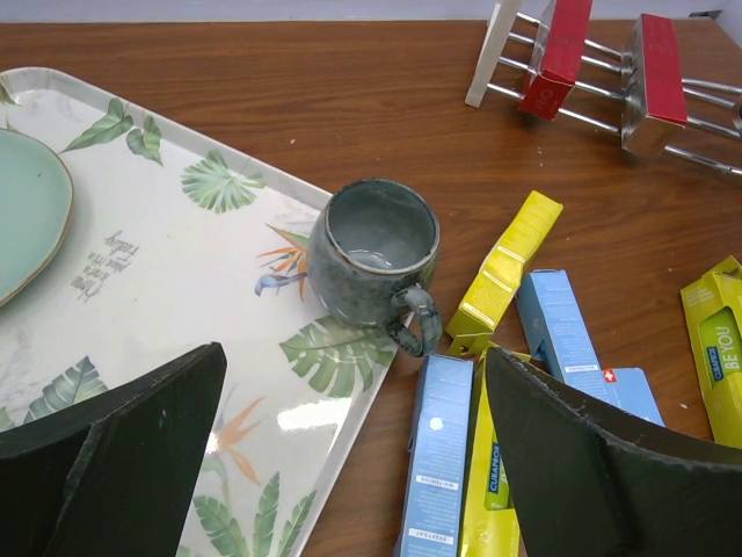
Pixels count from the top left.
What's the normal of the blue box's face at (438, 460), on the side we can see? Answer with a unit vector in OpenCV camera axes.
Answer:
(0.08, -0.52, -0.85)
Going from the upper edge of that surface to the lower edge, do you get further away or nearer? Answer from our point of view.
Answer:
nearer
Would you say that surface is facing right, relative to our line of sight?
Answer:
yes
